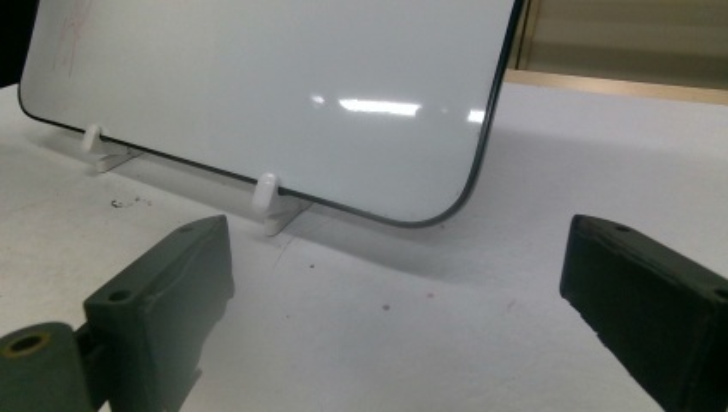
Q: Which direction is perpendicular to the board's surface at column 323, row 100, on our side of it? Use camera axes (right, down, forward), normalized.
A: x=-0.39, y=-0.06, z=-0.92
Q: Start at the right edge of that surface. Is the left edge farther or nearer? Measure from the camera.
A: Farther
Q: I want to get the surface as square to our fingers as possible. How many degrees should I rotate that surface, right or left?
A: Turn it right by 25°
